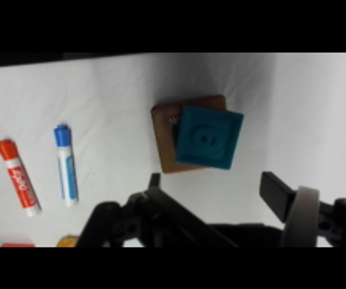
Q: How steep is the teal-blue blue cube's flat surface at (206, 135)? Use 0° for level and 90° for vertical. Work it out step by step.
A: Normal (right, down, forward): [0.02, 0.30, -0.95]
Up: [-0.03, 0.22, -0.97]
Result: 6°
